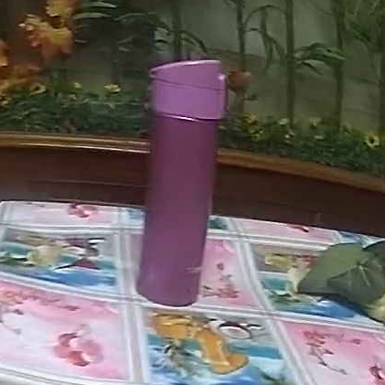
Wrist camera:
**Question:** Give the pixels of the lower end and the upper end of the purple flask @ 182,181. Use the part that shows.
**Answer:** 164,305 and 190,56

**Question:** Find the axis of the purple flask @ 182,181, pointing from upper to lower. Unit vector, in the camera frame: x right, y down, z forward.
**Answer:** (-0.15, 0.96, 0.24)

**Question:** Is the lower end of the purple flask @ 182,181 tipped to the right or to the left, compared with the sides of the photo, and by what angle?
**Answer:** To the left by 6°.

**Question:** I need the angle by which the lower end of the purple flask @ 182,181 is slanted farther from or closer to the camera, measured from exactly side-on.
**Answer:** Farther from the camera by 14°.

